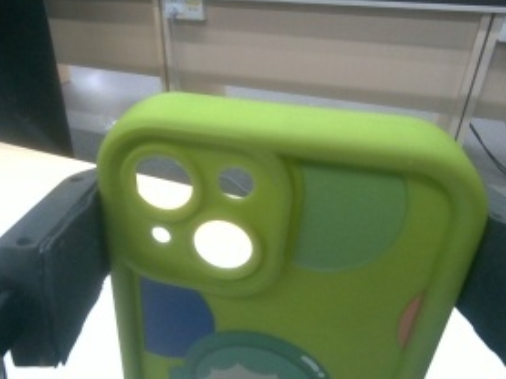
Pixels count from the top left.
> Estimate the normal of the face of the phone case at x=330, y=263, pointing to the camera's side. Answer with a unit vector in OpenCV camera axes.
[-0.11, 0.41, -0.90]
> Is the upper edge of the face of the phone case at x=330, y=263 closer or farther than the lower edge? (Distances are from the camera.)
Closer.
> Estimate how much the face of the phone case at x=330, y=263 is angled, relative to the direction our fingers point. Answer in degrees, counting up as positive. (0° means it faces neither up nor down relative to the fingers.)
-4
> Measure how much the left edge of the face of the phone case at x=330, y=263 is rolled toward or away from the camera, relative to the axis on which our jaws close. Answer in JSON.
{"direction": "away", "degrees": 10}
